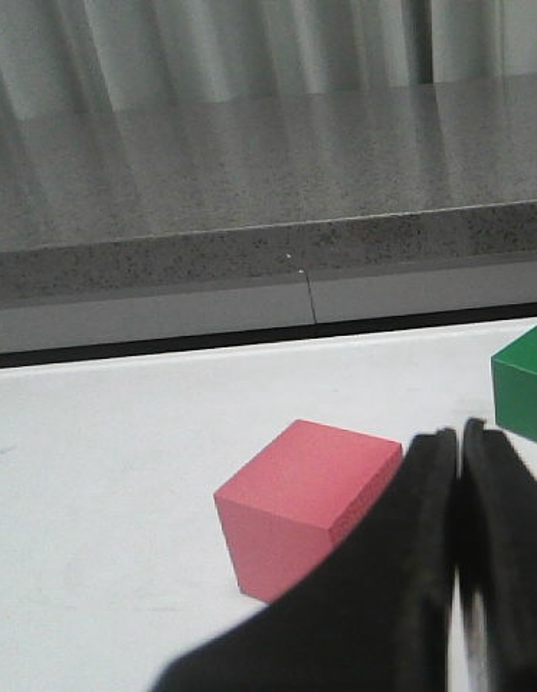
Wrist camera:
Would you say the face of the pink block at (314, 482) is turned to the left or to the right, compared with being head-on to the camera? Left
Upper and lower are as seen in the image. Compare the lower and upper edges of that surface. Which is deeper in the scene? Upper
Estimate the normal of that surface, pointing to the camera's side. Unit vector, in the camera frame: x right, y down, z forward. x=-0.21, y=-0.86, z=-0.46
